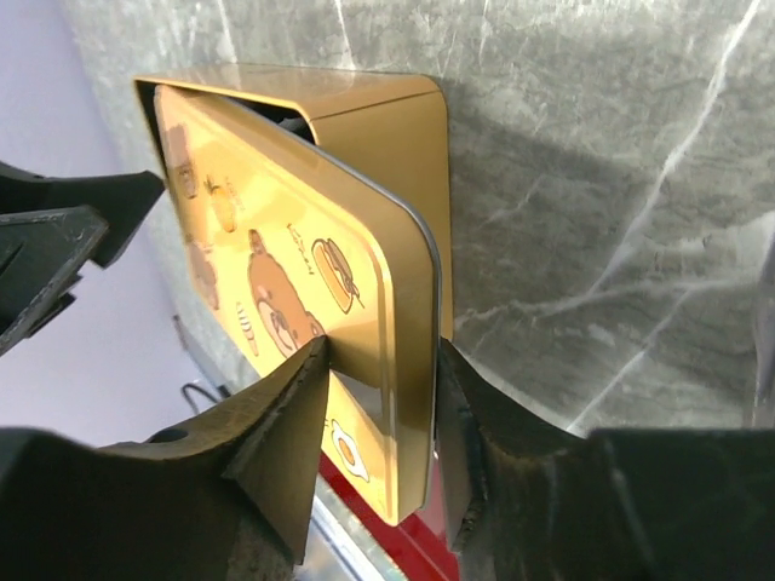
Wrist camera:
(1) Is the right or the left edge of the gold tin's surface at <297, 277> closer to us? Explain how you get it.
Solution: Normal (right, down, forward): (-0.80, 0.32, -0.51)
Result: the right edge
